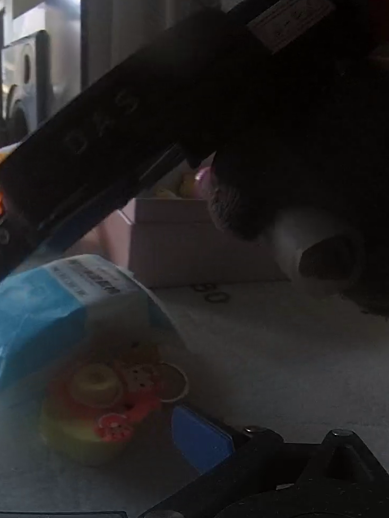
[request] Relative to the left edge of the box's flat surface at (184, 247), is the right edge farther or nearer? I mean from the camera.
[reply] Farther
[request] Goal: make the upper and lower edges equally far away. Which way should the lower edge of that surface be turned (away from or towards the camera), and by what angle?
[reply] Turn it 27 degrees towards the camera
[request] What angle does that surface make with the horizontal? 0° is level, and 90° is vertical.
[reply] 89 degrees
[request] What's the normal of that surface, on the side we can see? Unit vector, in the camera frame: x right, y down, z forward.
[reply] x=0.47, y=0.43, z=-0.77
